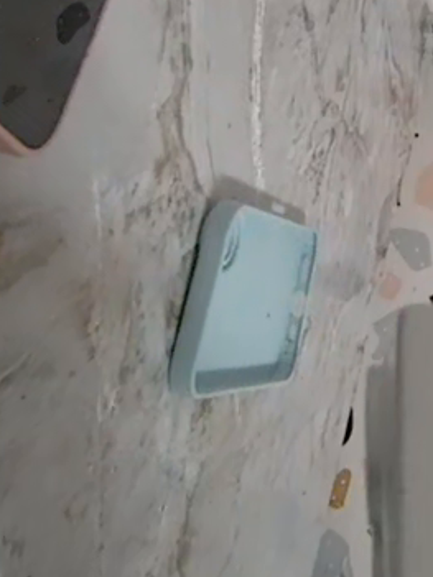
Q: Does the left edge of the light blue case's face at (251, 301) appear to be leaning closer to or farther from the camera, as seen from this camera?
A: Closer
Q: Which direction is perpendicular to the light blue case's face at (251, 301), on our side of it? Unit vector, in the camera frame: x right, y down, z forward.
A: (0.91, 0.25, -0.33)
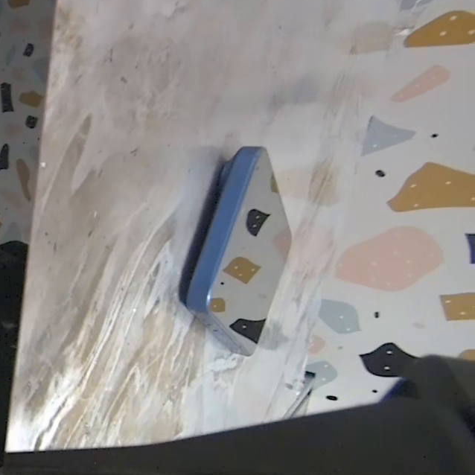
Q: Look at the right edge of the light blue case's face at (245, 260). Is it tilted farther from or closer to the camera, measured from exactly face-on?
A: Farther
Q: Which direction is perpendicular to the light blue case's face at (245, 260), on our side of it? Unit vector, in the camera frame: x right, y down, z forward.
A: (0.95, 0.19, -0.23)
